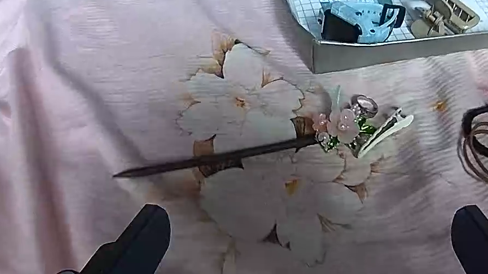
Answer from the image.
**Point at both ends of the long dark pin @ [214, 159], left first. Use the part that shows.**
[113, 176] and [316, 139]

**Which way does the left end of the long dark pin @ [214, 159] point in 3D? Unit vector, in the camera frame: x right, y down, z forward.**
x=-0.97, y=0.17, z=-0.18

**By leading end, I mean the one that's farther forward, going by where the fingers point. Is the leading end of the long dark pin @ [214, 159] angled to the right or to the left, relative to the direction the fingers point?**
Right.

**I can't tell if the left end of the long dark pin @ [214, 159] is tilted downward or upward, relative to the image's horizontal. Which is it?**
Down.

